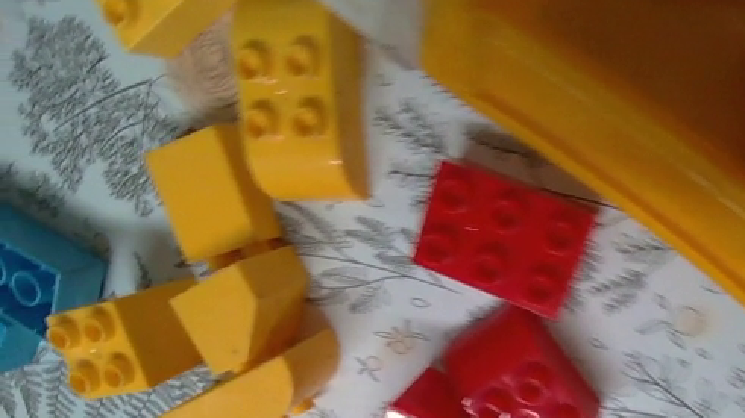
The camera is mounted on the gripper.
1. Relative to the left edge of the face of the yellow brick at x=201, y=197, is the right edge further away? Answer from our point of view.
no
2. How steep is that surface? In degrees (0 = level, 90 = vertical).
1°
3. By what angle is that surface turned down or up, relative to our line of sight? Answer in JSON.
{"direction": "down", "degrees": 9}
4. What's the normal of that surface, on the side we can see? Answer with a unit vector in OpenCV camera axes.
x=-0.42, y=0.11, z=-0.90
